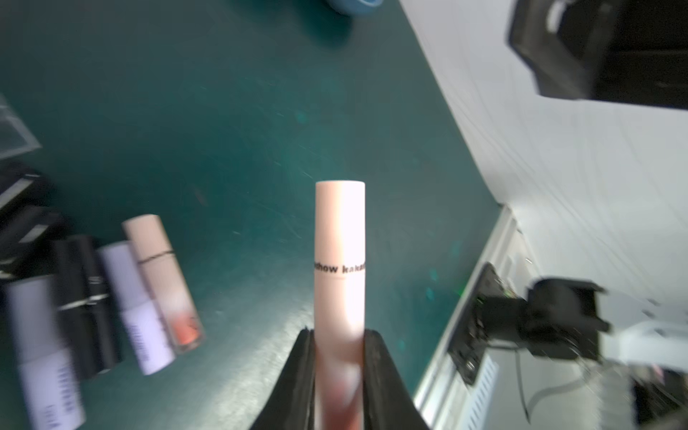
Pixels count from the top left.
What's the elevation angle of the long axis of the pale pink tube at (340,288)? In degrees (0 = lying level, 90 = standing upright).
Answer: 14°
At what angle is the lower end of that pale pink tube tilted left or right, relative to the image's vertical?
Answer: 0°
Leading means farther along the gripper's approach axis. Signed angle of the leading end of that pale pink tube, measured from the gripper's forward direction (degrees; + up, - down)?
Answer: 64
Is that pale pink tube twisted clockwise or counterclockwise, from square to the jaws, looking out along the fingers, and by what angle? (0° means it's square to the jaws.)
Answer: 1° clockwise
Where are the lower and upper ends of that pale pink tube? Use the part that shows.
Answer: (339,429) and (340,181)
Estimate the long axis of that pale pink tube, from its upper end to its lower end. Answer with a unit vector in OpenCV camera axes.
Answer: [-0.01, 1.00, 0.05]
